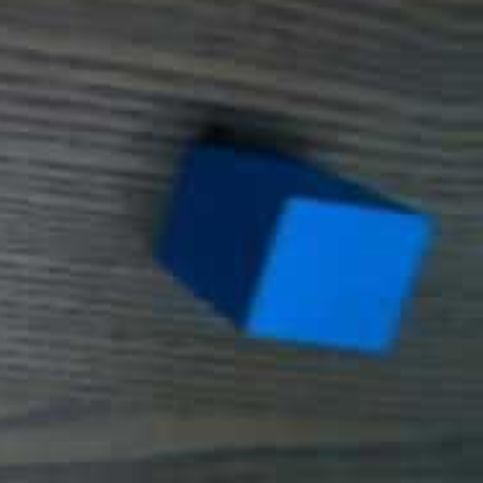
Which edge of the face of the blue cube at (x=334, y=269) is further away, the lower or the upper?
lower
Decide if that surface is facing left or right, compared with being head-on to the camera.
right
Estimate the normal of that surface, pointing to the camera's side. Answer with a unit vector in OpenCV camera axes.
x=0.55, y=0.38, z=-0.75
